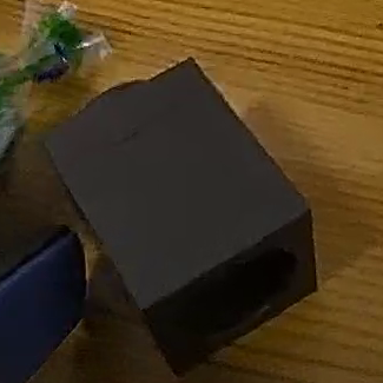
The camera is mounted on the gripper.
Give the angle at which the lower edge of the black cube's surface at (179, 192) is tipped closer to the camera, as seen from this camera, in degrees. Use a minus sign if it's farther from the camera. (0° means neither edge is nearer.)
32
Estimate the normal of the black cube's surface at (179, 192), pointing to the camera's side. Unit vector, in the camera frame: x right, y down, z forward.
[-0.17, -0.52, -0.84]
